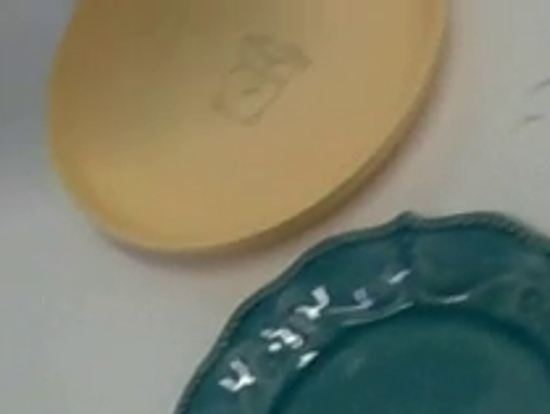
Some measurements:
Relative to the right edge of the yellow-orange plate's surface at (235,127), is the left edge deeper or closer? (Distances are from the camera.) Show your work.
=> Normal (right, down, forward): [-0.41, -0.56, -0.72]
Result: Deeper
